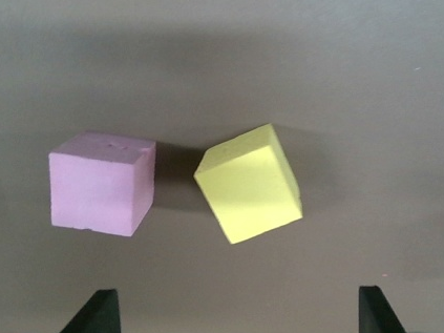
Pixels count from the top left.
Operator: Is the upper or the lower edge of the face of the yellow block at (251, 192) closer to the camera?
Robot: The upper edge
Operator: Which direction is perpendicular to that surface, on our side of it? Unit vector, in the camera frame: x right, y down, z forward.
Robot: [-0.16, 0.36, -0.92]
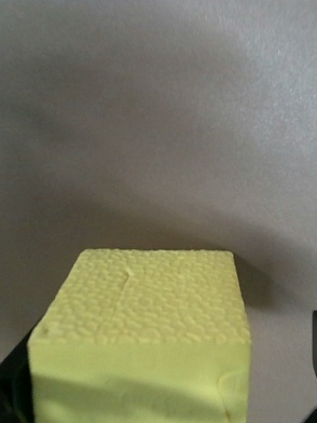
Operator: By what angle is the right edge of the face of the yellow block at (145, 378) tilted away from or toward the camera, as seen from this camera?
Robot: 7° toward the camera
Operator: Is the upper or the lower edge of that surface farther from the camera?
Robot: The lower edge
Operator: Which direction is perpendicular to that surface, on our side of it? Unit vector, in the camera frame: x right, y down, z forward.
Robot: [-0.09, 0.23, -0.97]
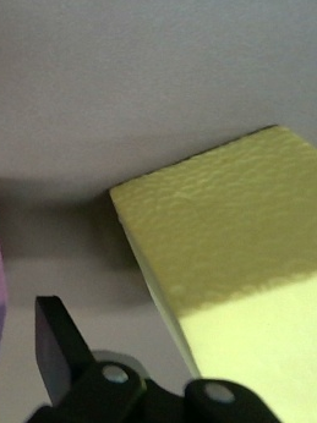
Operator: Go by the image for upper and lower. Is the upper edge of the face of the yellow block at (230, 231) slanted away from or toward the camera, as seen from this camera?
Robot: Away from the camera
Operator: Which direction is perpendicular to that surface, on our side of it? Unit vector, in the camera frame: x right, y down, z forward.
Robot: [-0.17, -0.67, -0.72]
